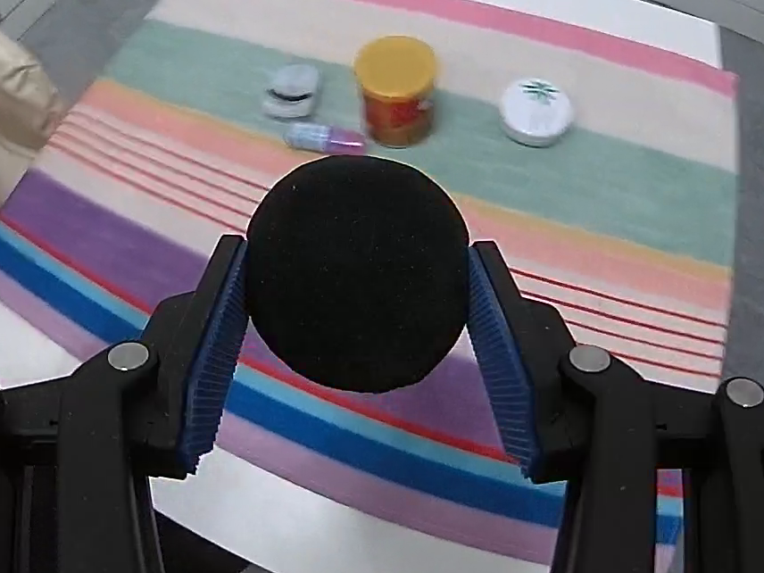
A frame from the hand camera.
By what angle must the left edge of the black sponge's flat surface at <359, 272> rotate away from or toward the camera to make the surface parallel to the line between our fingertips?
0 degrees
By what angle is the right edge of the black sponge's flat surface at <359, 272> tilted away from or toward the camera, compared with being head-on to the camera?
1 degree away from the camera
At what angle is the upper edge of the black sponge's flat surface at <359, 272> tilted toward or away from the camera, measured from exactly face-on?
5 degrees away from the camera
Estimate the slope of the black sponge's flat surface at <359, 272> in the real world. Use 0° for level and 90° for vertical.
17 degrees
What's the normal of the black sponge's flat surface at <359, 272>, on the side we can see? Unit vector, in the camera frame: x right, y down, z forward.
[0.06, -0.06, -1.00]
